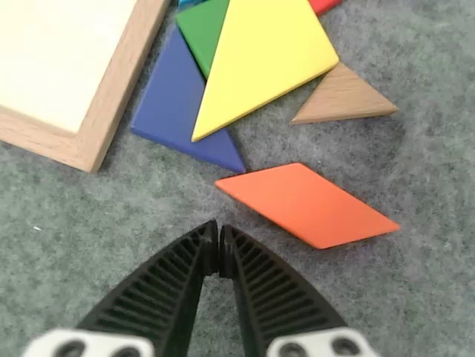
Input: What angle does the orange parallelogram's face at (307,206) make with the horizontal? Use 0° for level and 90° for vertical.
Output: 2 deg
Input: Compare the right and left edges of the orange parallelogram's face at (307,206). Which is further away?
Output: Right
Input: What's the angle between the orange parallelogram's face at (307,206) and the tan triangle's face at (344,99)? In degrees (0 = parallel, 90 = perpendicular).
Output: 3 deg
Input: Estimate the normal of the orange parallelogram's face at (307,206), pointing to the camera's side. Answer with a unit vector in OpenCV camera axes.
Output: (0.07, -0.08, -0.99)
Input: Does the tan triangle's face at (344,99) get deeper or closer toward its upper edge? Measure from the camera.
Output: Deeper
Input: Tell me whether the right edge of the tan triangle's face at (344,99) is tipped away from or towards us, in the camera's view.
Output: Away
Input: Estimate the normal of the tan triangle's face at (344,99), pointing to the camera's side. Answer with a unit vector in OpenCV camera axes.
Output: (0.12, -0.08, -0.99)
